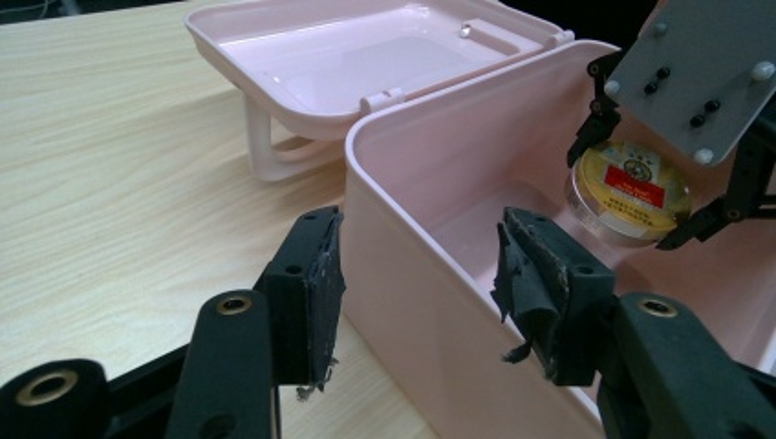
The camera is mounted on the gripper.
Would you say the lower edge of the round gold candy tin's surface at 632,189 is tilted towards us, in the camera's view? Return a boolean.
true
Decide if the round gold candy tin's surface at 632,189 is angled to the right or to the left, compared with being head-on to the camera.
right
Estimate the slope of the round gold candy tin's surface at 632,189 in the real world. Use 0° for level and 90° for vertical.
7°
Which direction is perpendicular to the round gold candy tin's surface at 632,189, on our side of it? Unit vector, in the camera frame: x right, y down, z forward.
(0.11, -0.54, -0.84)
